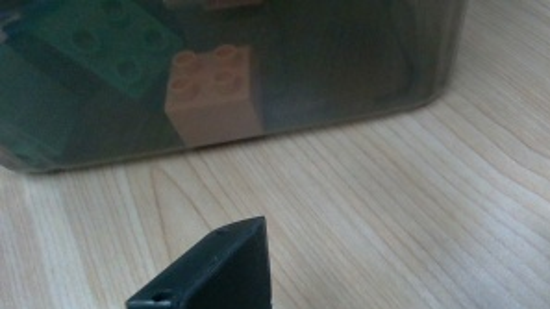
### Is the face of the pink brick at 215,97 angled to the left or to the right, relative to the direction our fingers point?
right

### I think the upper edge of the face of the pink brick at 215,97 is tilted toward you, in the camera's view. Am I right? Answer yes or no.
yes

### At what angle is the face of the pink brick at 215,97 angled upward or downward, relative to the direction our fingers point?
37 degrees down

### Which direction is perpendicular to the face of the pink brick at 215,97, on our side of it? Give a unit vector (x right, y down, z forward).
[0.04, 0.70, -0.72]

